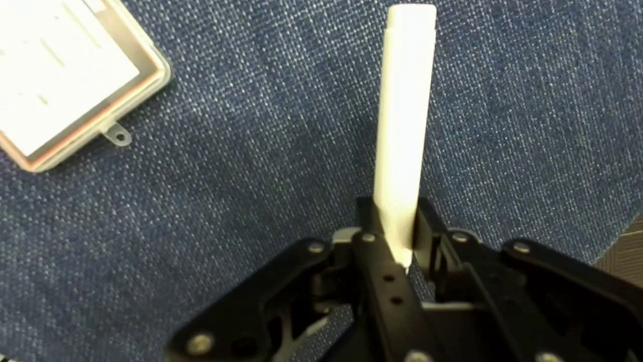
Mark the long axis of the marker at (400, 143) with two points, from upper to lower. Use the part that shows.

(410, 3) and (391, 271)

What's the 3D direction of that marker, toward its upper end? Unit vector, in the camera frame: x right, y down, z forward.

(0.00, -0.95, -0.30)

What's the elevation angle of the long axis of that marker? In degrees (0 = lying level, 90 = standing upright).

3 degrees

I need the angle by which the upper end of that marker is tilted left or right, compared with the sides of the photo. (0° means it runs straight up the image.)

Right by 4 degrees

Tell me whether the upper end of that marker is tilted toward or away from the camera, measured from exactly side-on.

Toward

